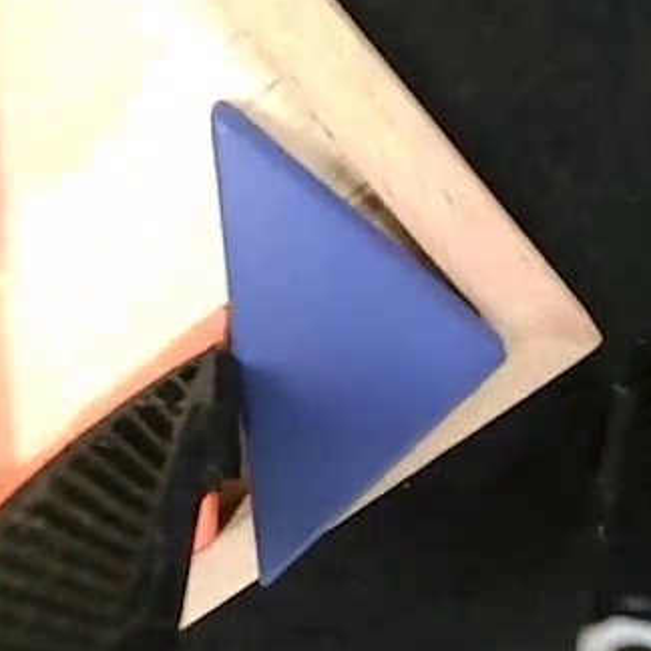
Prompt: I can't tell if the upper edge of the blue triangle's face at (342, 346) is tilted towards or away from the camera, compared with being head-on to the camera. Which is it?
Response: Towards

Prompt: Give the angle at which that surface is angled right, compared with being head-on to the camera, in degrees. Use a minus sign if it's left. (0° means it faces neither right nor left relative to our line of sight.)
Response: 3

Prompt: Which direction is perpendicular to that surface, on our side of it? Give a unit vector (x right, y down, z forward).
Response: [0.03, 0.36, -0.93]

